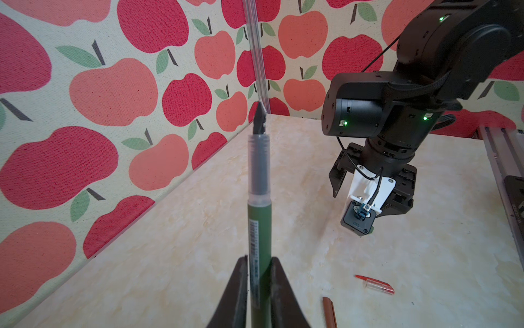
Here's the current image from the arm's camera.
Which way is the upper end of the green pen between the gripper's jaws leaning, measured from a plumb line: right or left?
Right
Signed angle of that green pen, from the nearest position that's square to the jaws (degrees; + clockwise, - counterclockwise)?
1
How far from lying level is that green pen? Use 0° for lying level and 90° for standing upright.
55 degrees
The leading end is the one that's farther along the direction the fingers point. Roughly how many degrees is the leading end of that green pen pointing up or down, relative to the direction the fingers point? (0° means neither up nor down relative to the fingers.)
67 degrees up
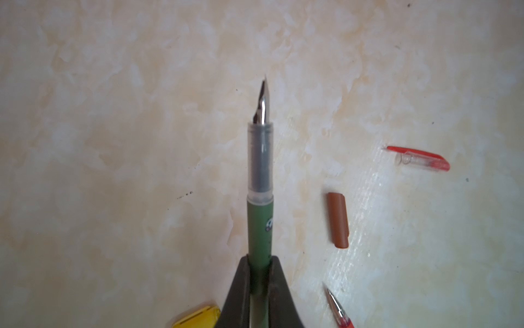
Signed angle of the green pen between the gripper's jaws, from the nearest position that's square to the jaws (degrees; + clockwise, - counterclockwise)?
1
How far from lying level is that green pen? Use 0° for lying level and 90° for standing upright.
18 degrees
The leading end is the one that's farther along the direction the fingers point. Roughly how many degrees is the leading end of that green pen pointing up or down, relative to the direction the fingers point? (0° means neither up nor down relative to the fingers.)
74 degrees up
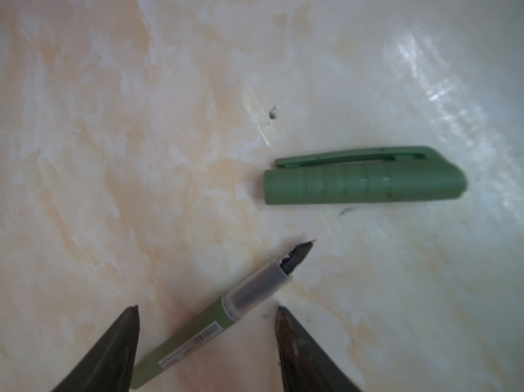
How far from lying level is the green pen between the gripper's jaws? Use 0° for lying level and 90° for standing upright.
0 degrees
